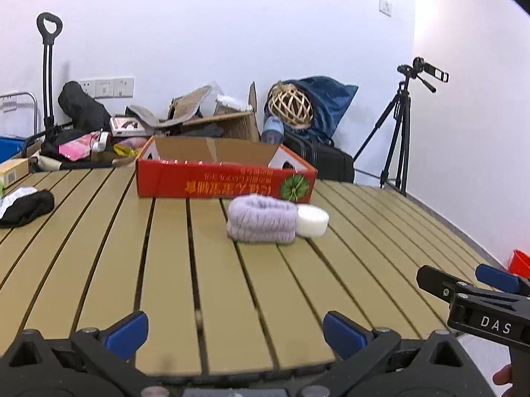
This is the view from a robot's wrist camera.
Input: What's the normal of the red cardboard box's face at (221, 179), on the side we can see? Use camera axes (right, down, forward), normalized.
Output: x=0.23, y=0.44, z=-0.87
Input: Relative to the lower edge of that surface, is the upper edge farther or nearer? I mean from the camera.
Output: nearer
